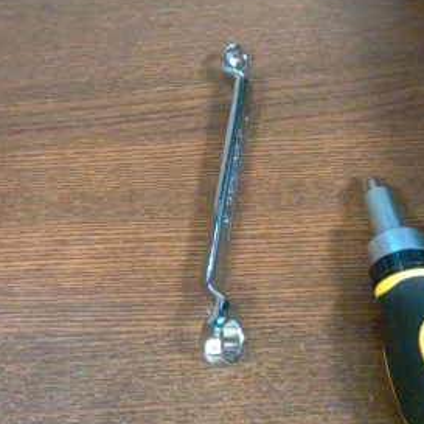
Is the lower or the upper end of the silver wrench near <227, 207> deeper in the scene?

the upper end

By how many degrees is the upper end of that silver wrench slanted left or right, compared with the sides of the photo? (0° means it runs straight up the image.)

6° right

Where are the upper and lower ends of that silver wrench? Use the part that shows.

<245, 44> and <209, 363>

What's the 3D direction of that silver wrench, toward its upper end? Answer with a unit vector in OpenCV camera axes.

[0.11, -0.86, 0.50]

